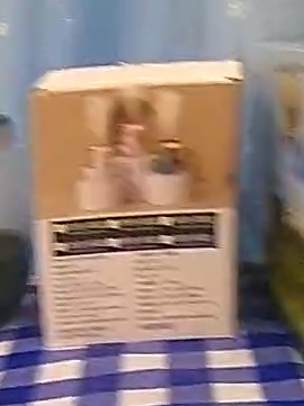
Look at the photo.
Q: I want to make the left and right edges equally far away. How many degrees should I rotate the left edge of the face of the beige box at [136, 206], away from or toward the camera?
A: Turn it toward the camera by 6 degrees.
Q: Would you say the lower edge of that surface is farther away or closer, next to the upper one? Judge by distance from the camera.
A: Farther away.
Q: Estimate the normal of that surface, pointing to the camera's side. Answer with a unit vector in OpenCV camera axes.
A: x=-0.08, y=0.20, z=-0.98
